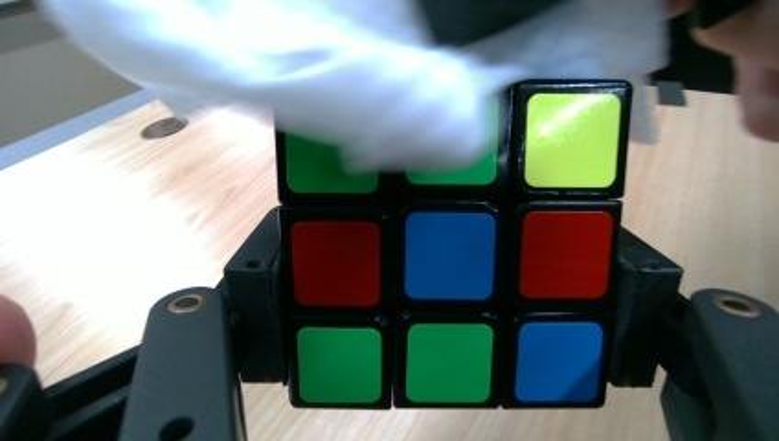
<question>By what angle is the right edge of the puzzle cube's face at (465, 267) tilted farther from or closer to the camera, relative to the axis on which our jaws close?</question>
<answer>3° closer to the camera.</answer>
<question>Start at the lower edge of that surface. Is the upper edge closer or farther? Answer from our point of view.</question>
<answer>Closer.</answer>
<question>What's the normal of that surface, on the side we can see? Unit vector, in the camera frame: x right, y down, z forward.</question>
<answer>(-0.06, 0.15, -0.99)</answer>
